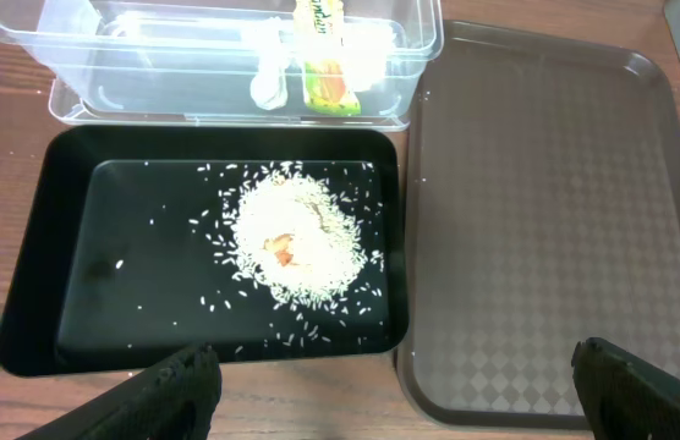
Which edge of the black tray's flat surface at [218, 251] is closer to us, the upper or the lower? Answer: the lower edge
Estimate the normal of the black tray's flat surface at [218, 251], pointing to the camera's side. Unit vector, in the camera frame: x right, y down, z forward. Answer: x=0.01, y=-0.35, z=-0.94
